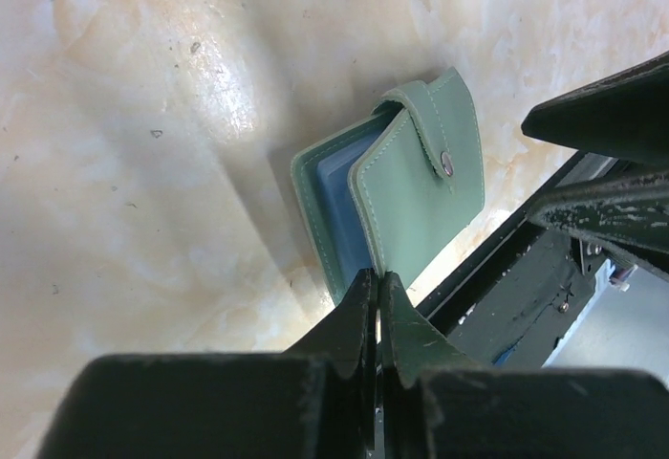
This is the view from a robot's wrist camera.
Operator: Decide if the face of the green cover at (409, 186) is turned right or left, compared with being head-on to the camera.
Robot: right
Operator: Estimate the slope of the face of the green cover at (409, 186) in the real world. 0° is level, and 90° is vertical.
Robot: 19°
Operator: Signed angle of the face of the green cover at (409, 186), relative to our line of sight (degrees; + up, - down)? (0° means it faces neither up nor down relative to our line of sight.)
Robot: -2
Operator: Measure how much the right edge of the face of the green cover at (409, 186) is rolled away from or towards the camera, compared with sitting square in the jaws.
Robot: away by 58°
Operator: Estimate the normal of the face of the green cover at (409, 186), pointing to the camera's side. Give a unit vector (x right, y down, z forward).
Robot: (0.79, 0.06, -0.61)
